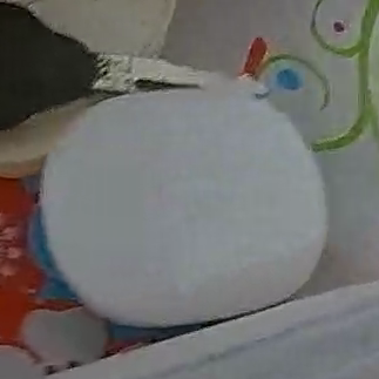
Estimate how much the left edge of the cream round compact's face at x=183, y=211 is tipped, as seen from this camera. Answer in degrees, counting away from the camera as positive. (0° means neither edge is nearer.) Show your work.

Normal (right, down, forward): x=0.18, y=-0.35, z=-0.92
Result: -10

